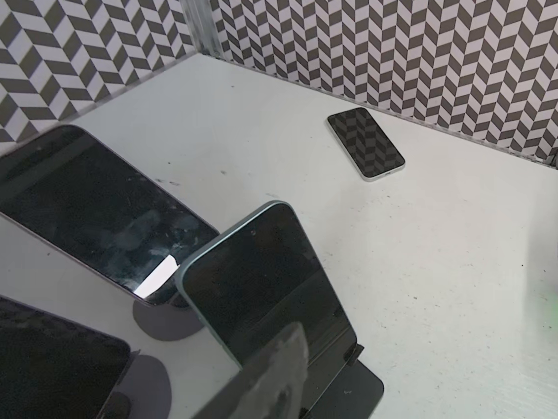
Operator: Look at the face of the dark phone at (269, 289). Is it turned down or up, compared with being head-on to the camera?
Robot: Down.
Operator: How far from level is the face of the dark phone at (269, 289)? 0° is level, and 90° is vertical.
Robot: 63 deg.
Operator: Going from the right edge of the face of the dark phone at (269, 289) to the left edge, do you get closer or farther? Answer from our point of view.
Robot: Closer.
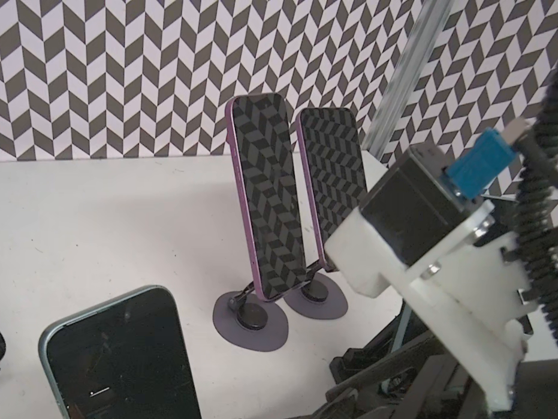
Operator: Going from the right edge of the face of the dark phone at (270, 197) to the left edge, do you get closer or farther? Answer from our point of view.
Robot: Closer.
